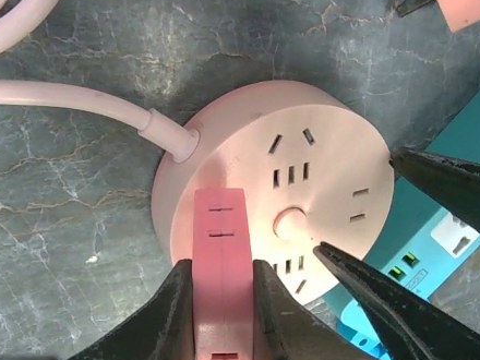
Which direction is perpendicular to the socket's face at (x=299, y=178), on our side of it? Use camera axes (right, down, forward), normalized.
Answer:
[0.38, 0.44, -0.82]
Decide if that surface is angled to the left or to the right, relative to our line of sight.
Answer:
Right.
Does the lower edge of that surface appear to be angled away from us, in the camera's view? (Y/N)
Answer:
Y
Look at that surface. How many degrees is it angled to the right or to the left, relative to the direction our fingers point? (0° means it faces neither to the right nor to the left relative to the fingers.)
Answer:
Right by 22 degrees.
